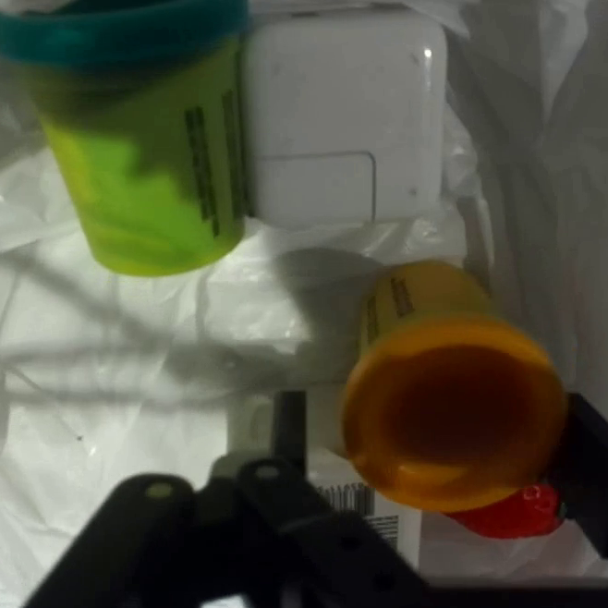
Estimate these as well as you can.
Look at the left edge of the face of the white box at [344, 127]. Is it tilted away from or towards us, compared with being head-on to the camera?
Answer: Towards us.
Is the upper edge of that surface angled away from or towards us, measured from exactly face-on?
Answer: Towards us.
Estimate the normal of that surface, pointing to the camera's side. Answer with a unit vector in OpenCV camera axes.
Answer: [0.11, 0.42, -0.90]
